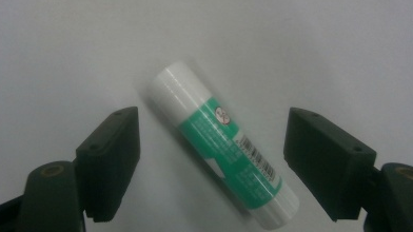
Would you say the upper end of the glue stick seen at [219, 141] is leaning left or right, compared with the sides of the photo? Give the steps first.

Ends: upper [163, 70]; lower [285, 224]
Result: Left

